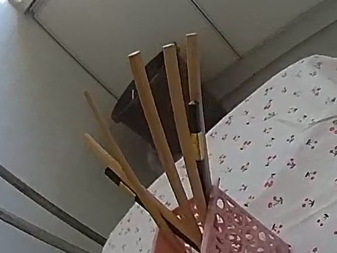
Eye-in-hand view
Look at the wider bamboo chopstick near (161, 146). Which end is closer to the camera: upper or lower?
the upper end

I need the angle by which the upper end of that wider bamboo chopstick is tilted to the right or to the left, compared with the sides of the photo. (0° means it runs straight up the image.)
18 degrees to the left

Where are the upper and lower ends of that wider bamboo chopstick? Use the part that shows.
(134, 51) and (197, 239)

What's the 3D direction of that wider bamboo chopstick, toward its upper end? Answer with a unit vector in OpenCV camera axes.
x=-0.32, y=-0.89, z=-0.33

